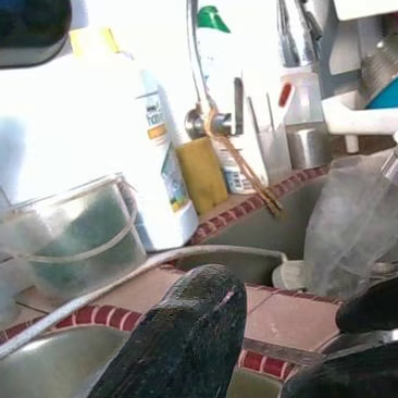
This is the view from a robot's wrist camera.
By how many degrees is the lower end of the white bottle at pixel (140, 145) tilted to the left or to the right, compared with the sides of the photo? To the right by 22 deg.
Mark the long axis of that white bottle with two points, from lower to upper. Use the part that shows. (181, 245) and (91, 27)
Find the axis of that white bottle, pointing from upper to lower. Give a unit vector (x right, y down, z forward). x=0.32, y=0.92, z=0.22
